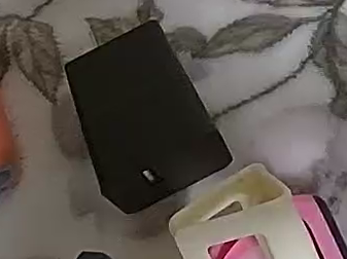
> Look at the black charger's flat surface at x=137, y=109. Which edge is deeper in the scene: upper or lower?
The upper edge.
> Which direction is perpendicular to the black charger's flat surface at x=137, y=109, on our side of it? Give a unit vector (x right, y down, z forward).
[-0.25, -0.42, -0.87]
